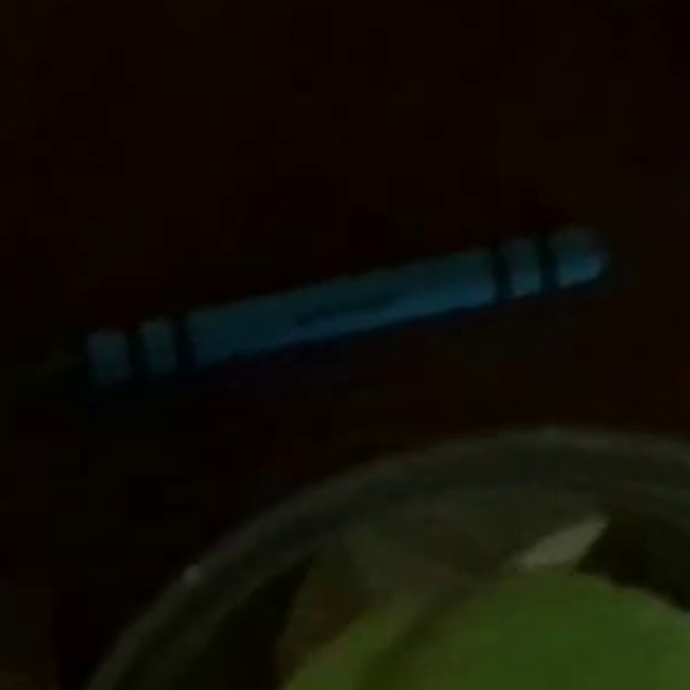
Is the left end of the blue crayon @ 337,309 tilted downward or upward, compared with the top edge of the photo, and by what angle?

Downward by 13 degrees.

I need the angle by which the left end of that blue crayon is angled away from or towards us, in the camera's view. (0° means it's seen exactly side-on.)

Towards us by 3 degrees.

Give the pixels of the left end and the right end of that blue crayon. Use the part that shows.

80,367 and 602,249

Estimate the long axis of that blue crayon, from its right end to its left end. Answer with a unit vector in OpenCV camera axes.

(-0.98, 0.21, -0.06)

